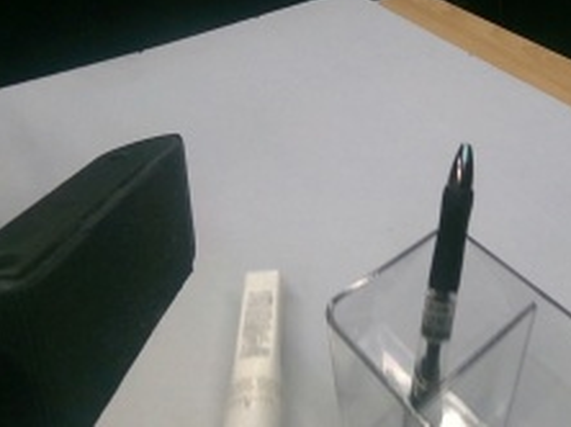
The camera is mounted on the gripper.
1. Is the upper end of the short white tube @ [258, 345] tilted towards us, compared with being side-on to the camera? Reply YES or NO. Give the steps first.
Ends: upper [264, 271]; lower [252, 426]
Axis, lower to upper (right, down, forward): x=0.02, y=-0.66, z=0.75
Result: NO
